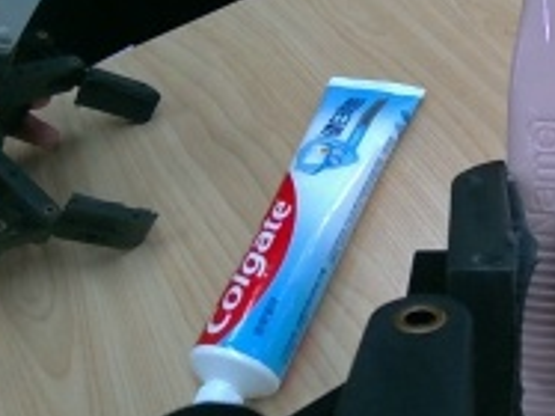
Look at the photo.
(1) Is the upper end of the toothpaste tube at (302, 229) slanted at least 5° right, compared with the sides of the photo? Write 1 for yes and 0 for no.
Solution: 1
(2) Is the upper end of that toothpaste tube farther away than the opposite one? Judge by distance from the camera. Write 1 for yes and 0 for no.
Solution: 1
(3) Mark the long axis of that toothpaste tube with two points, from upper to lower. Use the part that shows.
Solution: (379, 67) and (218, 407)
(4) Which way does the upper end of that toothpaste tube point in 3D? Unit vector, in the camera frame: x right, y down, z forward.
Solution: [0.36, -0.73, 0.58]
